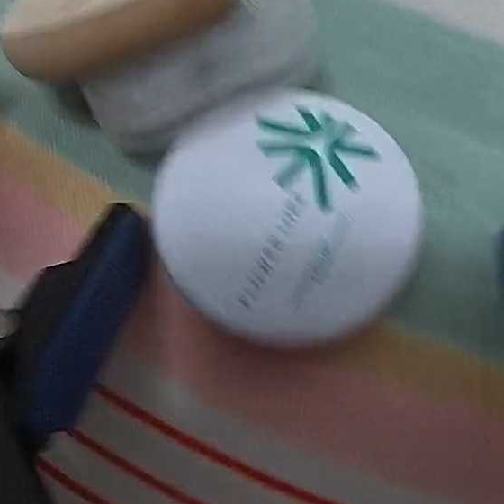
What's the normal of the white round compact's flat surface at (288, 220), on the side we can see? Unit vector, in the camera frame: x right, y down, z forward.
(-0.08, -0.23, -0.97)
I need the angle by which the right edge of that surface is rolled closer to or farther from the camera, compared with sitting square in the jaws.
farther by 2°
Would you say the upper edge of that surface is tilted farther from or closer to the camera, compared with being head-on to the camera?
farther
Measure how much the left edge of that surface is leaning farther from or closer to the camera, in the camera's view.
farther by 1°
